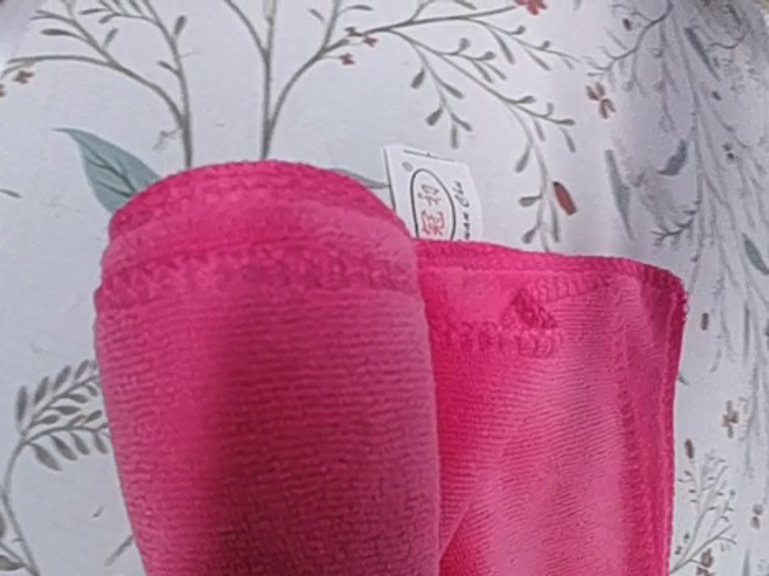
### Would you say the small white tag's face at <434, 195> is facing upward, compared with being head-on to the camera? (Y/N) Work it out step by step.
Normal (right, down, forward): (0.47, -0.20, -0.86)
Result: Y

